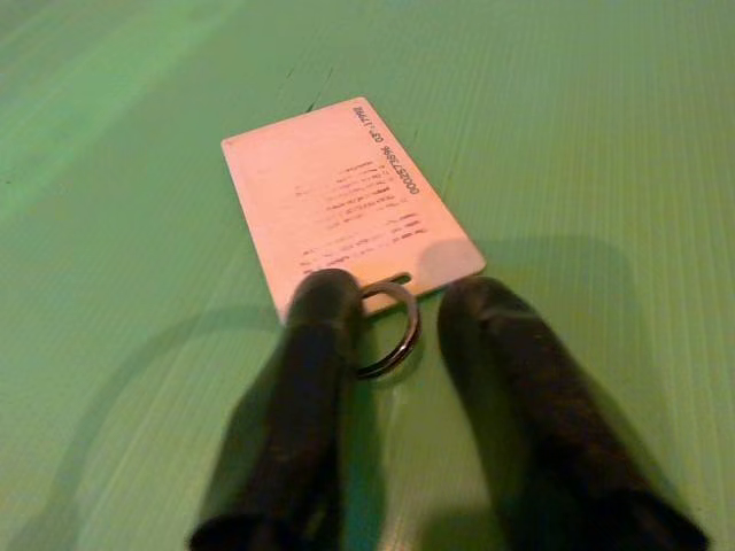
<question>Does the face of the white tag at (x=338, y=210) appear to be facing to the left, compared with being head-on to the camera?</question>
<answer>yep</answer>
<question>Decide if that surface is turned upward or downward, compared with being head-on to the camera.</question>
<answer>up</answer>
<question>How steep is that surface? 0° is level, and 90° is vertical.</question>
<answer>3°</answer>
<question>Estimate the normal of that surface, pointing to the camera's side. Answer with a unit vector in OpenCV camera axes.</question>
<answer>(-0.13, -0.57, -0.81)</answer>
